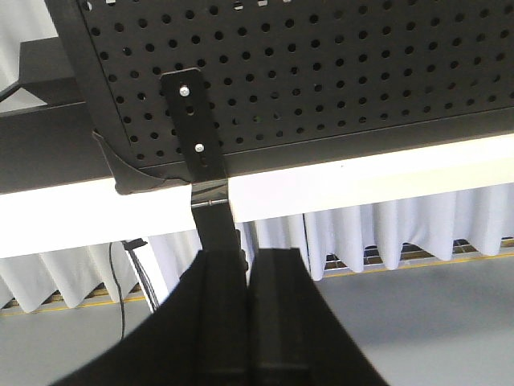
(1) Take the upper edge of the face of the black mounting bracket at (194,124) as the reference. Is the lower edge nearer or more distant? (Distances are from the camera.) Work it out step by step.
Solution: Normal (right, down, forward): [0.07, 0.57, -0.82]
Result: more distant
